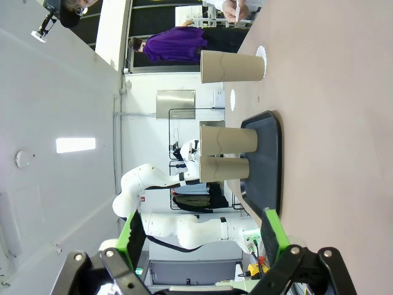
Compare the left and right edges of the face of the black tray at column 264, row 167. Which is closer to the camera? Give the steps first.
Normal (right, down, forward): x=-1.00, y=0.02, z=-0.02
Result: The right edge
